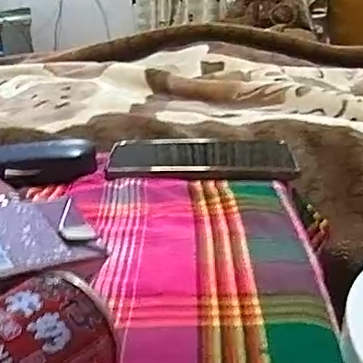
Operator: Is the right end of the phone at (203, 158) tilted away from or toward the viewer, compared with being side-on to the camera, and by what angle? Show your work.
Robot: Ends: right (300, 162); left (106, 159)
Axis, left to right (right, down, forward): (1.00, 0.00, -0.09)
Result: Toward by 3 deg.
